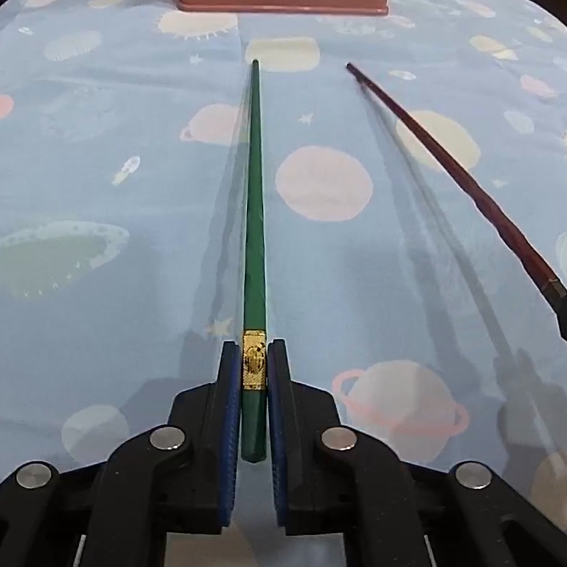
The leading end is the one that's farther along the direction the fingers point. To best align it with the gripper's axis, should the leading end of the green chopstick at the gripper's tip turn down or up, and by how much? Turn it down by 29 degrees.
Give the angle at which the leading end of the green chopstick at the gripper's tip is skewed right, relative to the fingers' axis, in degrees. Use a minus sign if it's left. 0
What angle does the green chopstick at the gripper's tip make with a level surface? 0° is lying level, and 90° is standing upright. 9 degrees.
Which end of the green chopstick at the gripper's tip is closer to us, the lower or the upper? The lower end.
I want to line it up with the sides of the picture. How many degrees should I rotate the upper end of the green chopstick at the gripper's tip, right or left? 0 degrees.
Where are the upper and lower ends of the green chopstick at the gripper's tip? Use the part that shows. (254, 60) and (254, 461)
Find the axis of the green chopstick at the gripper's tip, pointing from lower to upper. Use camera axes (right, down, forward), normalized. x=-0.04, y=-0.77, z=0.64
